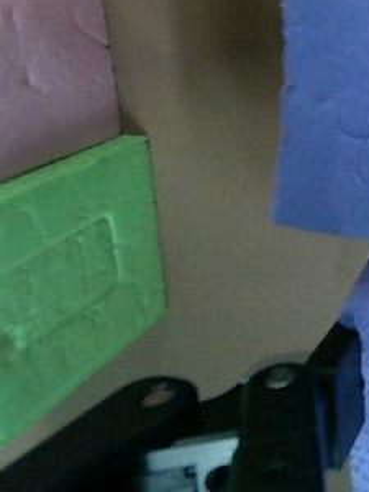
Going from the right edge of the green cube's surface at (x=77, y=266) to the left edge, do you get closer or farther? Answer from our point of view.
Closer.

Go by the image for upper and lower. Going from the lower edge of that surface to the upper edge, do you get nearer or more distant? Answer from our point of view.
Nearer.

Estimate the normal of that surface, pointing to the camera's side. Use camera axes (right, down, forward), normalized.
[0.83, 0.12, -0.55]

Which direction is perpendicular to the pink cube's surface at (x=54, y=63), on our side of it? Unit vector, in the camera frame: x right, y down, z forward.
[0.83, 0.10, -0.54]

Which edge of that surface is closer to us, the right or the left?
Left.

